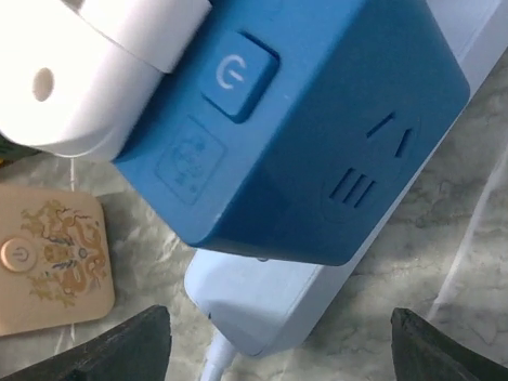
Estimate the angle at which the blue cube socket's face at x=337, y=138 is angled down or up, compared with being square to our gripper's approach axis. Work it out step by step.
Normal (right, down, forward): (0.58, 0.54, -0.61)
Fingers: (0.07, -0.67, 0.74)
Result: Down by 3 degrees

